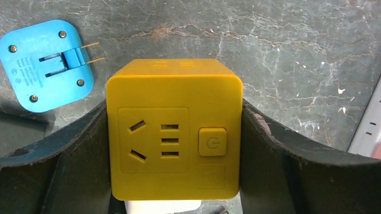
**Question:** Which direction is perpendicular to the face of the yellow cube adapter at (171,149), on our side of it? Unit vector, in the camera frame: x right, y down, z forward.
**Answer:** (0.04, 0.29, -0.96)

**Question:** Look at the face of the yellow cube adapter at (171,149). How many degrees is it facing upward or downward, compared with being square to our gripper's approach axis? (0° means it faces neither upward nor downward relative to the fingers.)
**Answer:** 42° up.

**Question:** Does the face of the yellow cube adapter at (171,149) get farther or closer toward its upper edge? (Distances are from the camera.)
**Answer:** Closer.

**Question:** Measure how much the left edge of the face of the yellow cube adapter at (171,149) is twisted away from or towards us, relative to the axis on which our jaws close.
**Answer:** 1° away.

